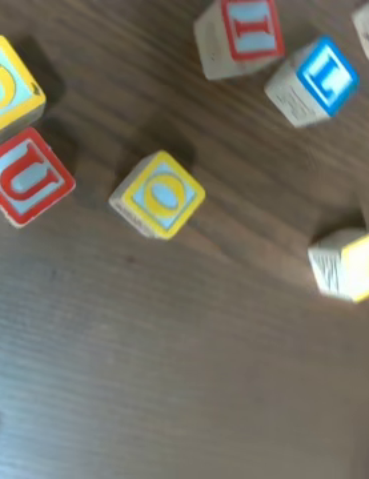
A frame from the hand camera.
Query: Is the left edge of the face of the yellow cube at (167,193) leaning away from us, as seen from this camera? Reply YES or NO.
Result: NO
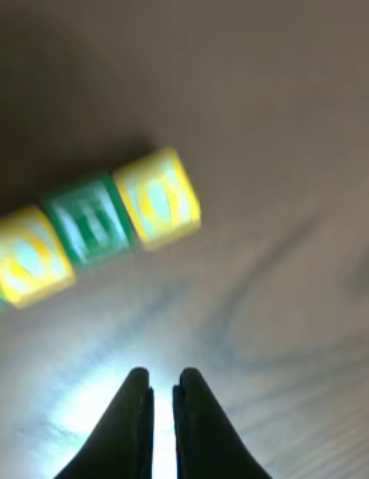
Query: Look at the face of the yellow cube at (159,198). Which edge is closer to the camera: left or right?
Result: left
